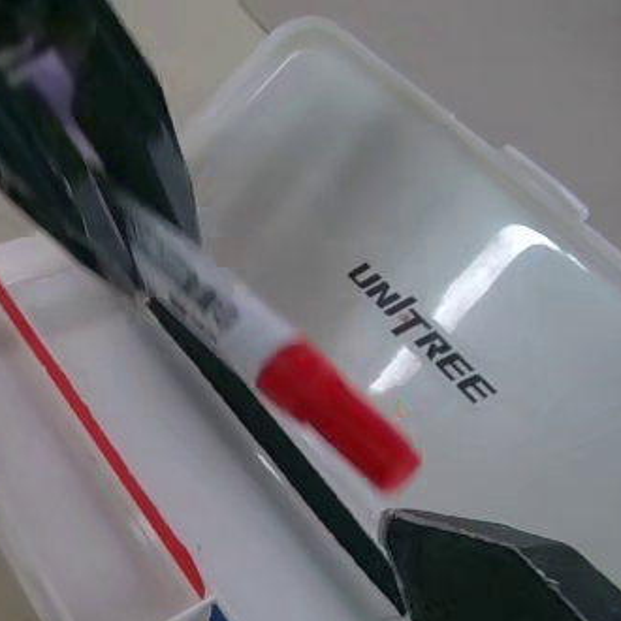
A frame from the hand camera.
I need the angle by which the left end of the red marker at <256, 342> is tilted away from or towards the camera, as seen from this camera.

29° away.

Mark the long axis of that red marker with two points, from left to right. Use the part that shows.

<110, 207> and <406, 482>

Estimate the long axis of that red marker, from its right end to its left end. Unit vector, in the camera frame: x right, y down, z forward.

[-0.68, -0.60, 0.43]

